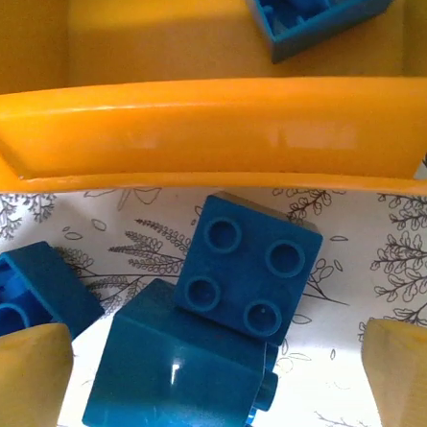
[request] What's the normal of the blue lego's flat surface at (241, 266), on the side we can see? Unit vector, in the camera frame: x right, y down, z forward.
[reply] x=-0.18, y=0.06, z=-0.98
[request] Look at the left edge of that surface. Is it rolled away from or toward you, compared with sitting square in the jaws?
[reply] away
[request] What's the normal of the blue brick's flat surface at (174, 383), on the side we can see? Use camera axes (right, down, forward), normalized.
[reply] x=-0.17, y=0.11, z=-0.98
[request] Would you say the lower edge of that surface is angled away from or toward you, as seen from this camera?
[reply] away
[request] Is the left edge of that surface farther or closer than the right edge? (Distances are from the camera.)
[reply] farther
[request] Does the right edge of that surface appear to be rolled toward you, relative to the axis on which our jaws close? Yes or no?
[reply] yes
